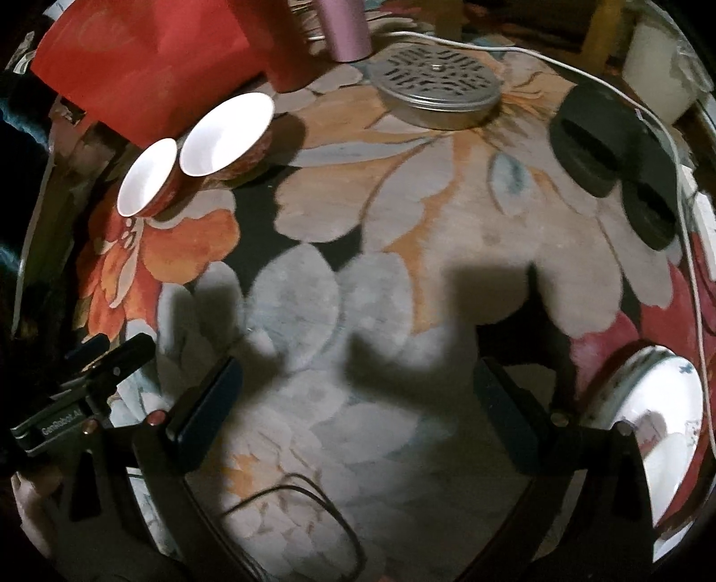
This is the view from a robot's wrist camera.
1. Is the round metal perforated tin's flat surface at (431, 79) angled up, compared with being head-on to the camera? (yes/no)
yes
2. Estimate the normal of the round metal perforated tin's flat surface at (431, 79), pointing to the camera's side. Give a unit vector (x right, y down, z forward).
(-0.16, -0.23, -0.96)
